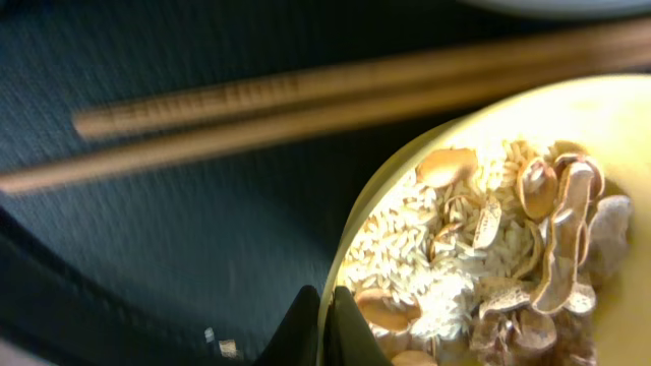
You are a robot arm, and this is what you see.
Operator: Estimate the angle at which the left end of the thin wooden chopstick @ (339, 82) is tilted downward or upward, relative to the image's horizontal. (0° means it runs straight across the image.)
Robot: Down by 10 degrees.
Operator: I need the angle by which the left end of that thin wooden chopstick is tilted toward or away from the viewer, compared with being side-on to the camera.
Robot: Away by 2 degrees.
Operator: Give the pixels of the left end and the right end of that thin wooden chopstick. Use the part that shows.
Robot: (76, 128) and (650, 30)
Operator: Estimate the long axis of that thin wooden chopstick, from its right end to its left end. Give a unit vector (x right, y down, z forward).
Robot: [-0.99, 0.13, 0.11]
